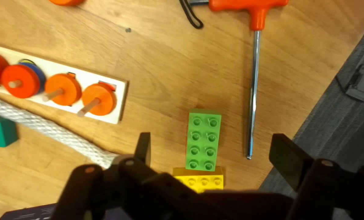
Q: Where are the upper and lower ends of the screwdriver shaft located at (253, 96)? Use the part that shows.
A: (258, 30) and (248, 159)
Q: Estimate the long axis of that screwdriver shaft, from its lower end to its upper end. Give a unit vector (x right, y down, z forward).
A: (-0.04, -0.94, -0.34)
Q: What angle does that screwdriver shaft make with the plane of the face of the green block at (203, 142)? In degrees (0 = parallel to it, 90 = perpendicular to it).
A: 10 deg.
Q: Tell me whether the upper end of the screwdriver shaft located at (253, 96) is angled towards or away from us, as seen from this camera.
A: Towards.
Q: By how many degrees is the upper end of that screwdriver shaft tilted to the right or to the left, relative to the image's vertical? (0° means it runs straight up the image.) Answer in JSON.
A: {"direction": "right", "degrees": 4}
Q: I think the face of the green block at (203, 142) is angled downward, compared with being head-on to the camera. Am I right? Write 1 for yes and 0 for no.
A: 1
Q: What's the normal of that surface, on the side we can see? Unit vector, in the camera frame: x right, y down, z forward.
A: (-0.12, 0.17, -0.98)
